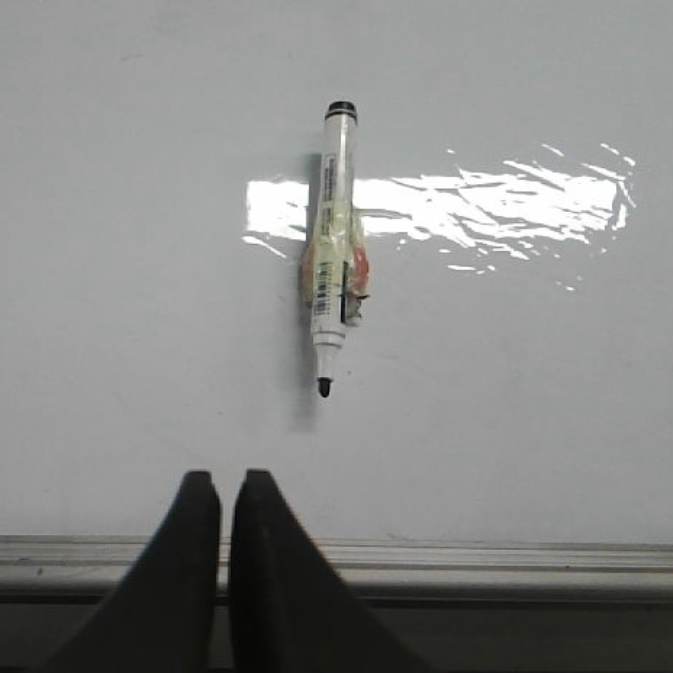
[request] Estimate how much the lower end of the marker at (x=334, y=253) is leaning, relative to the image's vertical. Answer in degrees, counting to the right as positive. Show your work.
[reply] Ends: lower (x=328, y=397); upper (x=340, y=102)
Result: -2
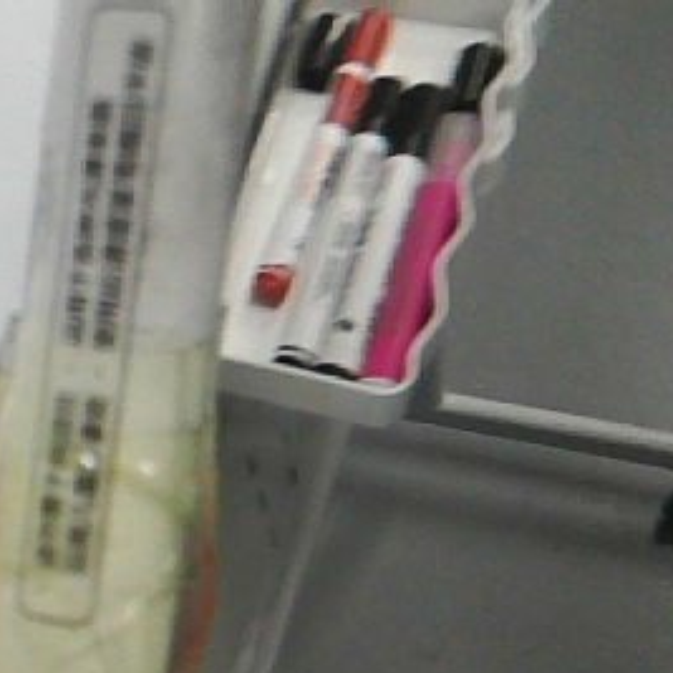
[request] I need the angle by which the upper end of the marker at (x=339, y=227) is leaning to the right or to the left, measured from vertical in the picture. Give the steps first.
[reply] Ends: upper (x=391, y=78); lower (x=290, y=365)
Result: 19° right
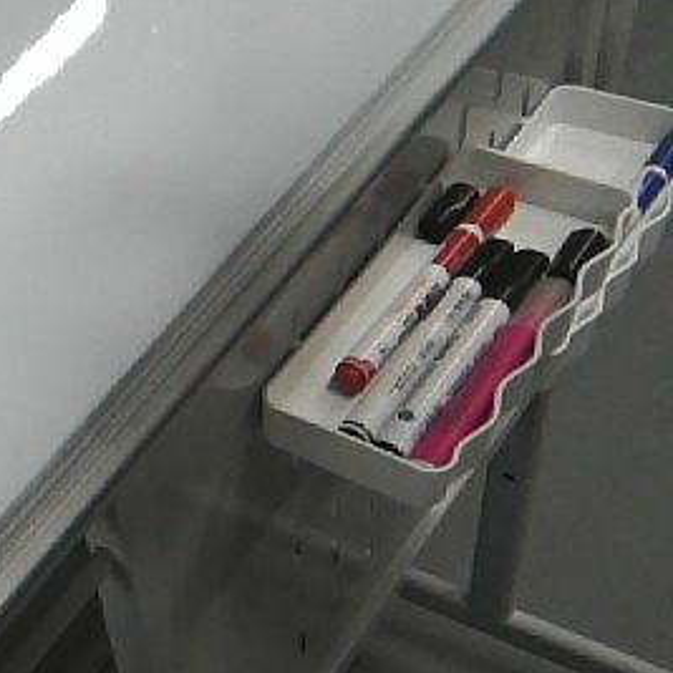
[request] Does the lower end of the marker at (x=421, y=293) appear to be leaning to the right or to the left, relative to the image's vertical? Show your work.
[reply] Ends: lower (x=340, y=391); upper (x=507, y=187)
Result: left
